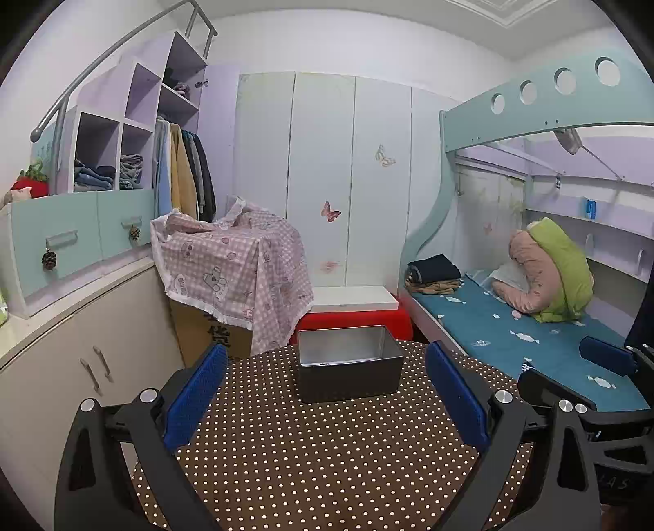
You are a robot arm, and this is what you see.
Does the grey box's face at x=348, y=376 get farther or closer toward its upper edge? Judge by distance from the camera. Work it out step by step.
Normal (right, down, forward): (0.14, 0.25, -0.96)
Result: closer
